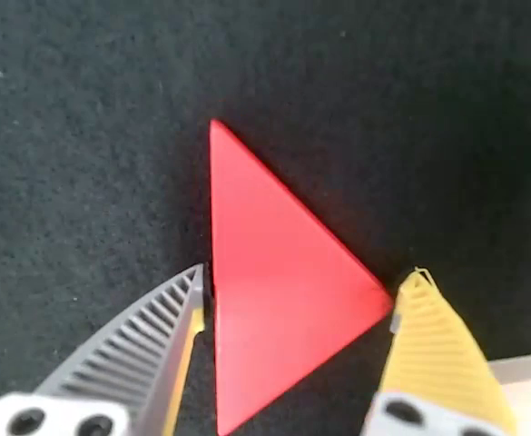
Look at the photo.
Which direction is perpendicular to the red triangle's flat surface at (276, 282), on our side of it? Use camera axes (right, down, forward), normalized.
(0.05, 0.36, -0.93)
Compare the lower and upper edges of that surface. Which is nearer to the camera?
The upper edge
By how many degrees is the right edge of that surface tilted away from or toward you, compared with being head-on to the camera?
4 deg away from me
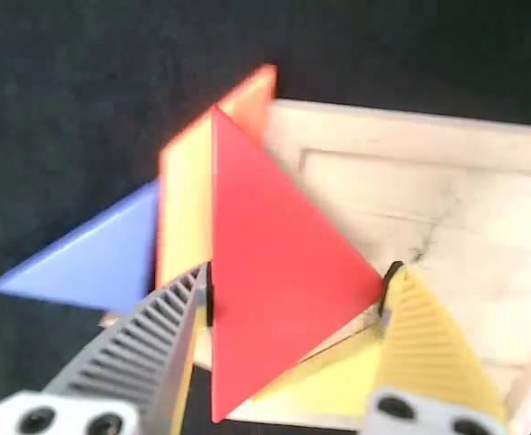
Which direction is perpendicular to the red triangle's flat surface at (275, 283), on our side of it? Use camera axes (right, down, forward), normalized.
(0.20, 0.38, -0.90)
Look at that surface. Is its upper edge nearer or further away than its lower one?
Nearer
